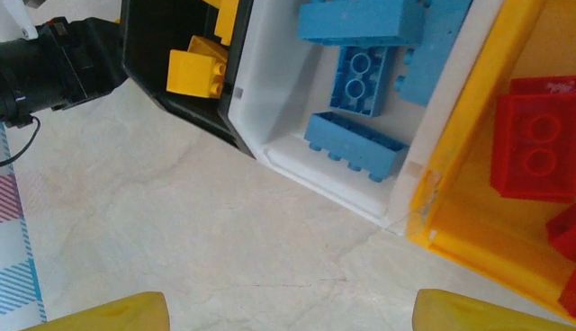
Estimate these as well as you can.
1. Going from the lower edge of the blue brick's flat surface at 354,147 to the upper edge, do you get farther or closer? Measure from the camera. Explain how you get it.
Normal (right, down, forward): (-0.54, 0.17, -0.83)
Result: Closer.
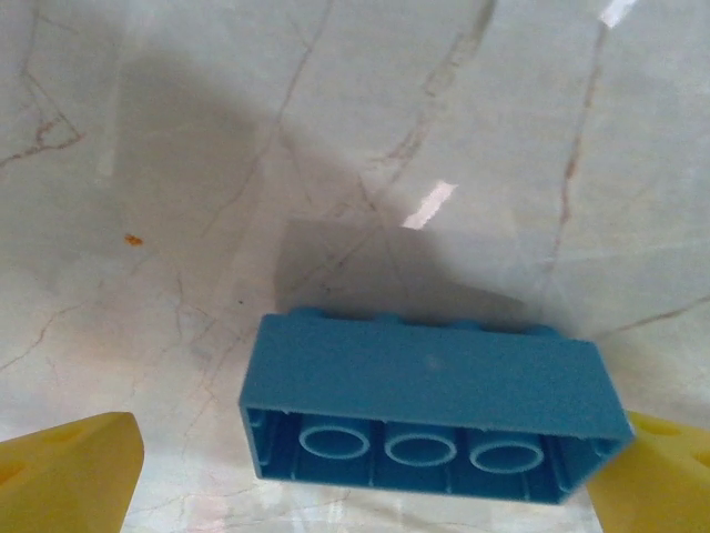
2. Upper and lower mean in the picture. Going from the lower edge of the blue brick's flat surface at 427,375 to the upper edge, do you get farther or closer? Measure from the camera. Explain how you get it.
Normal (right, down, forward): (0.06, -0.65, -0.75)
Result: Farther.
